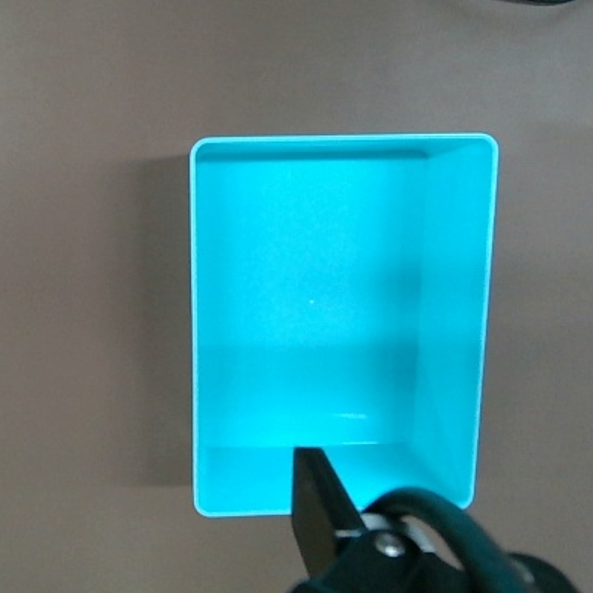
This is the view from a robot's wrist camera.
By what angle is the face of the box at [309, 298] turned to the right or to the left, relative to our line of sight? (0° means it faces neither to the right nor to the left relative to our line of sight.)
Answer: To the right by 14°.
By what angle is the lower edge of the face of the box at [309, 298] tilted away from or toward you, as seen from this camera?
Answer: Away from me by 14°.
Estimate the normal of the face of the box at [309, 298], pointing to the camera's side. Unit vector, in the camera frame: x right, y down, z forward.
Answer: x=0.21, y=0.23, z=-0.95
